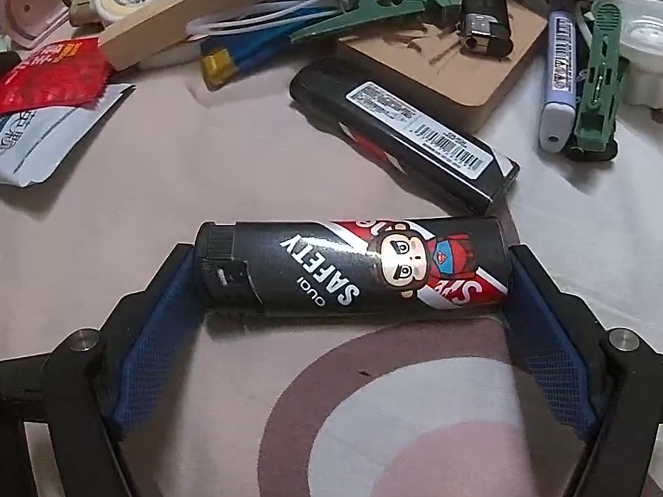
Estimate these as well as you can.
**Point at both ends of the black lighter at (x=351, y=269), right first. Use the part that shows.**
(x=509, y=258) and (x=193, y=268)

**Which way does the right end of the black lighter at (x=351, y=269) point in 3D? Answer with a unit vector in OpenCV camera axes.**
x=1.00, y=-0.03, z=-0.04

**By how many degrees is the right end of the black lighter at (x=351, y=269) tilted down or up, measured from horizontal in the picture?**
up by 2 degrees

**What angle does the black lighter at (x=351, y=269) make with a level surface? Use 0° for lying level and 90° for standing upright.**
1 degree

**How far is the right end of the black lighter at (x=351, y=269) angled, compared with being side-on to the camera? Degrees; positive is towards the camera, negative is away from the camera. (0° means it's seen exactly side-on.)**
0

